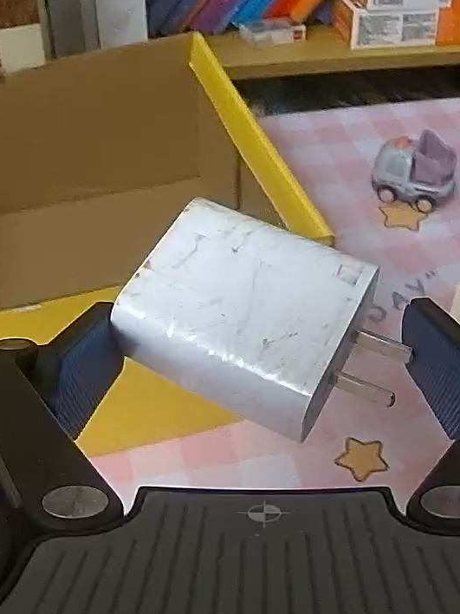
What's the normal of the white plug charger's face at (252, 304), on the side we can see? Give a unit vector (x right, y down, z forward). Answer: (-0.08, -0.52, -0.85)
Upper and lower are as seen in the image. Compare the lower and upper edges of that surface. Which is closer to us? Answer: Lower.
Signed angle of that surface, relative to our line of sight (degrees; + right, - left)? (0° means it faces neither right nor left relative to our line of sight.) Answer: -4
